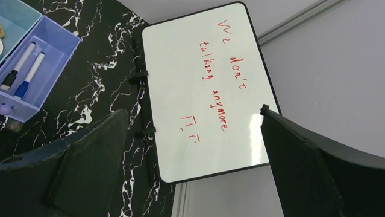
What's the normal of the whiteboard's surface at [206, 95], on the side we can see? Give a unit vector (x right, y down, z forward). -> (-0.19, -0.22, -0.96)
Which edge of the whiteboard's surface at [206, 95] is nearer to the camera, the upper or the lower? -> the lower edge
